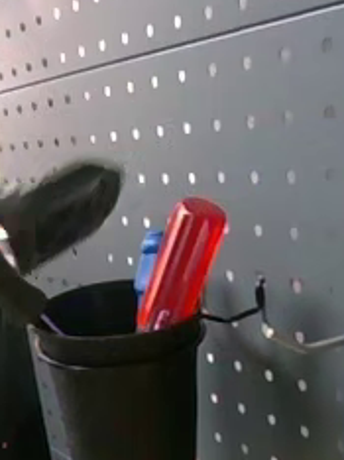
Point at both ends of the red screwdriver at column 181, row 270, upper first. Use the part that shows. column 208, row 200 and column 155, row 337
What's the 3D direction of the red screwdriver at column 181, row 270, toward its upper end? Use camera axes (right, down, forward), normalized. (0.32, -0.88, -0.36)
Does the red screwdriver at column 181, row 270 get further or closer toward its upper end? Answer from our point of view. closer
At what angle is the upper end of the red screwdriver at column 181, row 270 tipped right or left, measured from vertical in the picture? 21° right
